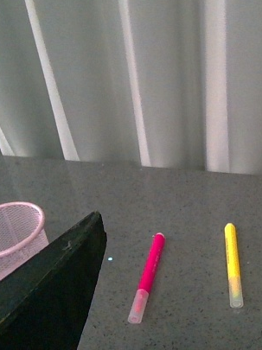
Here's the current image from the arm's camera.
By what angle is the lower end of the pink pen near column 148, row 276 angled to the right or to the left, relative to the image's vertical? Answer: Left by 17°
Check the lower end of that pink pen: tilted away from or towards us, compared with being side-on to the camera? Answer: Towards
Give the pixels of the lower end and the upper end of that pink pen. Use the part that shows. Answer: column 133, row 323 and column 161, row 233
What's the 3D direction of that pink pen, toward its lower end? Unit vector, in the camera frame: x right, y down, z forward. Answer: (-0.28, 0.56, -0.78)
